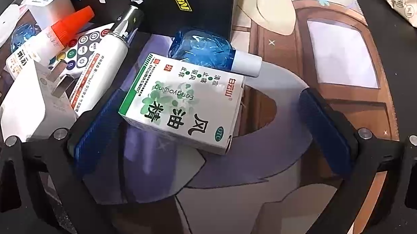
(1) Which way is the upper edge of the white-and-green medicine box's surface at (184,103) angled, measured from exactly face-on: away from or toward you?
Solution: away from me
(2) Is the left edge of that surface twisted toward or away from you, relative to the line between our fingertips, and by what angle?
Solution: 0 degrees
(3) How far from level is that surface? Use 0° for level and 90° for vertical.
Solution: 1 degree
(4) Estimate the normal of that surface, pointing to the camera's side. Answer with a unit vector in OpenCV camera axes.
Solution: [-0.02, -0.34, -0.94]
